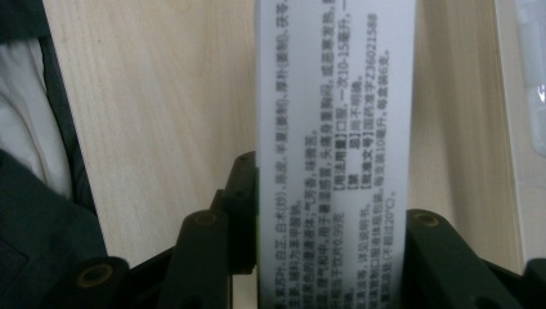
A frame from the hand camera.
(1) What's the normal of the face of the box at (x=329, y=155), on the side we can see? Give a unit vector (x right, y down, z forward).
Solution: (0.07, 0.17, -0.98)
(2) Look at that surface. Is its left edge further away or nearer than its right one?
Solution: nearer
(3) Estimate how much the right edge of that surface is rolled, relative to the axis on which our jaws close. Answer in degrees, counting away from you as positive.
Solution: 4
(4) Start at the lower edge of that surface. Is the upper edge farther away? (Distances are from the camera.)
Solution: no
